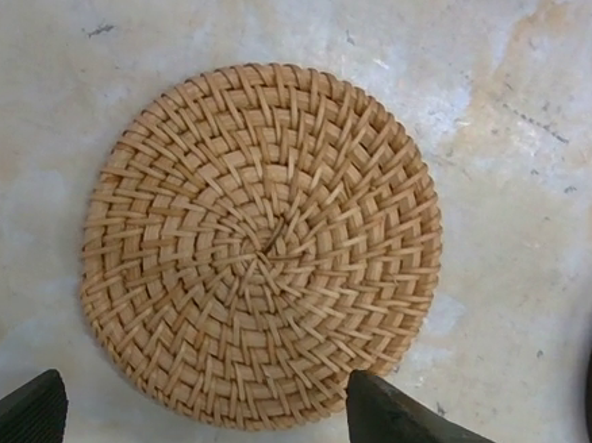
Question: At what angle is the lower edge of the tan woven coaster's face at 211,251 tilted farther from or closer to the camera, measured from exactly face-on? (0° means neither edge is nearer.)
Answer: Farther from the camera by 3 degrees

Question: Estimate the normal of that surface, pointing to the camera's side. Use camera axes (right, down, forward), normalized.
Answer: x=0.19, y=0.00, z=-0.98

